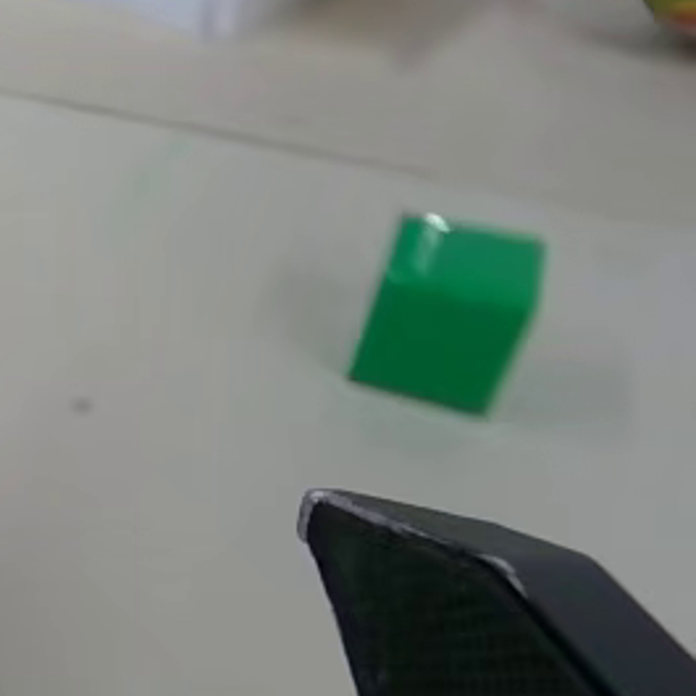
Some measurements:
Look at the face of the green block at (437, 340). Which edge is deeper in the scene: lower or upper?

lower

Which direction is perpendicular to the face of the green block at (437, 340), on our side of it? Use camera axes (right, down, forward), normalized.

(-0.08, 0.46, -0.89)

